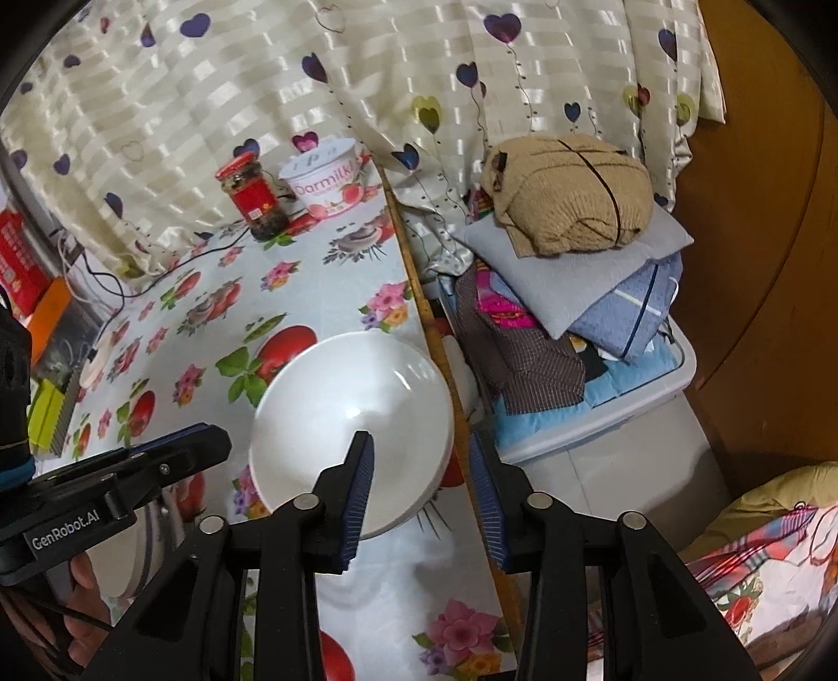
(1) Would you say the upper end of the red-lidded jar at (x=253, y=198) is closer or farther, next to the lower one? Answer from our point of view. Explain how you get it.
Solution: Ends: upper (x=233, y=159); lower (x=274, y=236)
Axis, lower to upper (right, down, forward): [-0.19, -0.60, -0.78]
Result: closer
